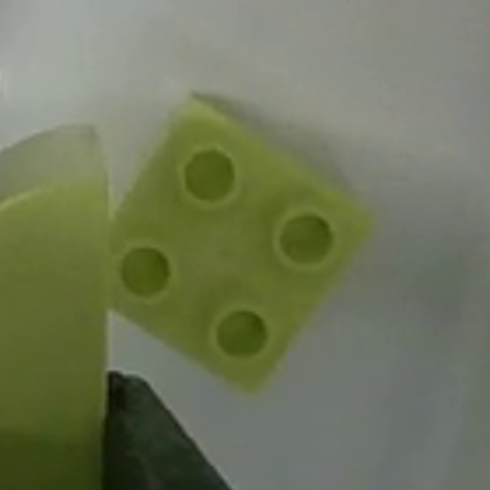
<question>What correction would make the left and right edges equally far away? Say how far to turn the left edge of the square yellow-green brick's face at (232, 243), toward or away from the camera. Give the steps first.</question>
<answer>Normal (right, down, forward): (0.13, 0.15, -0.98)
Result: turn it 7 deg away from the camera</answer>
